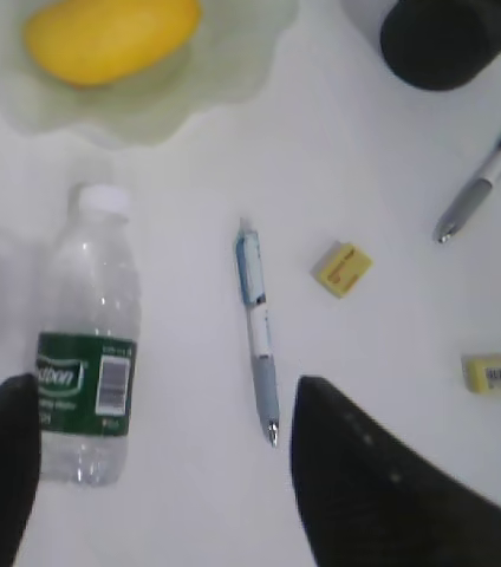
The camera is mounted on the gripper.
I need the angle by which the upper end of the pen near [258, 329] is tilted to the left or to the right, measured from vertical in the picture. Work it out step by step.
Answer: Ends: upper [245, 219]; lower [273, 446]
Result: 7° left
